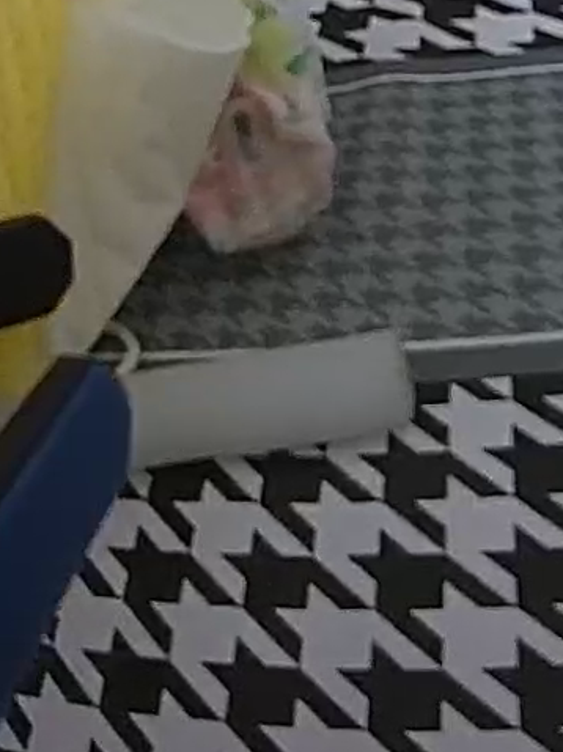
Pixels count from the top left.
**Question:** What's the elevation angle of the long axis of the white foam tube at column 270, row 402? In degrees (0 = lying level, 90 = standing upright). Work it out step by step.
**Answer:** Ends: right column 413, row 382; left column 126, row 418
Axis, left to right (right, down, forward): x=0.95, y=-0.14, z=-0.28
Up: x=-0.27, y=-0.63, z=-0.73
Result: 2°

